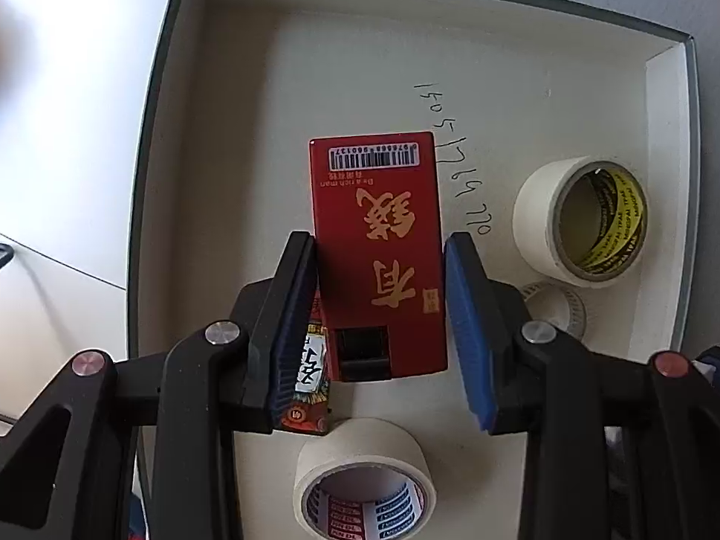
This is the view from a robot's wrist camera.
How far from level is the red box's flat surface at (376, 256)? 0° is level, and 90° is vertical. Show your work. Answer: Normal (right, down, forward): x=0.02, y=0.19, z=-0.98
Up: x=0.03, y=0.16, z=-0.99
Result: 2 deg
